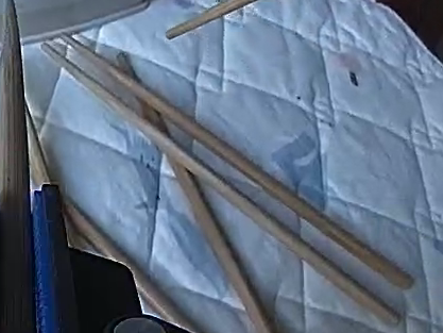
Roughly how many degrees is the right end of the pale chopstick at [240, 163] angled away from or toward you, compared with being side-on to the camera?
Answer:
toward by 2°
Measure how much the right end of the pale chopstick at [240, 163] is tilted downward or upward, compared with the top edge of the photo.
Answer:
down by 36°
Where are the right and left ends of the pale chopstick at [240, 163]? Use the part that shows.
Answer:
[411, 288] and [65, 38]
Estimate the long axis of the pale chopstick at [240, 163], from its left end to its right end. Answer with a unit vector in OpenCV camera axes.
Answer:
(0.81, 0.58, -0.05)
